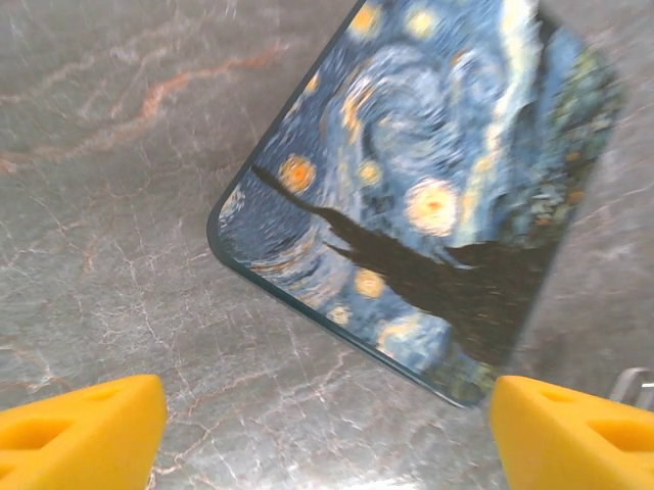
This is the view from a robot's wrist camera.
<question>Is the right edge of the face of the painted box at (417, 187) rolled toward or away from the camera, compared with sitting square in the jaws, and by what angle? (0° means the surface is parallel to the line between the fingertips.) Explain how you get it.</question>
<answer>Normal (right, down, forward): [0.26, -0.09, -0.96]
Line between the fingertips: [1.00, -0.02, -0.01]
Result: away from the camera by 16 degrees</answer>
